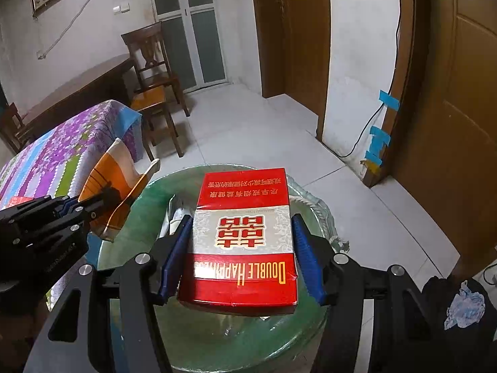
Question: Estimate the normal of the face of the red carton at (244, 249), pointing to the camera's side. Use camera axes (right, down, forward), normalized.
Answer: [-0.10, -0.67, -0.73]

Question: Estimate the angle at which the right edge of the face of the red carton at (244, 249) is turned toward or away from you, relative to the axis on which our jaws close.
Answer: 7° toward me

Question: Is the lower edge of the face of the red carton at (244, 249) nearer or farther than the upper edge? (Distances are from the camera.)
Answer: Nearer

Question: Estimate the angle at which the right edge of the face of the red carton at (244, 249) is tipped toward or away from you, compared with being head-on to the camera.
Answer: 7° toward me

